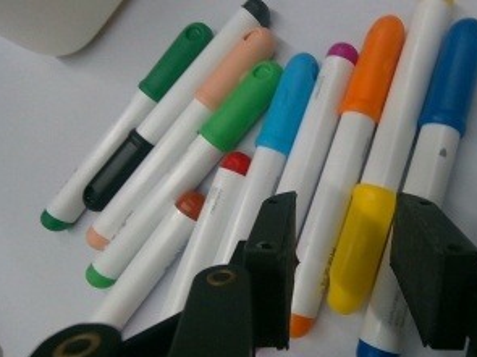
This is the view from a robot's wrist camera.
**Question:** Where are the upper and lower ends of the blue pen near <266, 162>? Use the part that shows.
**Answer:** <310, 55> and <223, 267>

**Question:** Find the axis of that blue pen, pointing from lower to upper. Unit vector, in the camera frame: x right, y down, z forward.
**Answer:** (0.38, -0.92, 0.06)

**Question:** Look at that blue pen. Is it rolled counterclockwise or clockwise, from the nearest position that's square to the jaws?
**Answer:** Clockwise.

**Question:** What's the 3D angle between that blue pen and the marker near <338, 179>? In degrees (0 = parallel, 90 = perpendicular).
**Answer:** 4 degrees.

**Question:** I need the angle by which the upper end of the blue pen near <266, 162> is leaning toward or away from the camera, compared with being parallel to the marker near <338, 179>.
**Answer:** 1 degree toward the camera.

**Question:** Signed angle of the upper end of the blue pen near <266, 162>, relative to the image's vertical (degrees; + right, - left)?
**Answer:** 22

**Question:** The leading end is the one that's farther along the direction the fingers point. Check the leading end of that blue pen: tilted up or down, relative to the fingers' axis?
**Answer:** Up.

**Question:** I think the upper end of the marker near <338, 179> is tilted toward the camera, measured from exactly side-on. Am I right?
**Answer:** No.

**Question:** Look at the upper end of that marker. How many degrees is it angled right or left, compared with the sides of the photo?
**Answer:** 17 degrees right.

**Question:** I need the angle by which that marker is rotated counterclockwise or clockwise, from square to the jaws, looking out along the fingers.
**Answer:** 19 degrees clockwise.

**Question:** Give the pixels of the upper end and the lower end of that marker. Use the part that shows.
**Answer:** <390, 15> and <289, 335>

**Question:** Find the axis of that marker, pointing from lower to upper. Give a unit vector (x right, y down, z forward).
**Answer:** (0.32, -0.94, 0.09)

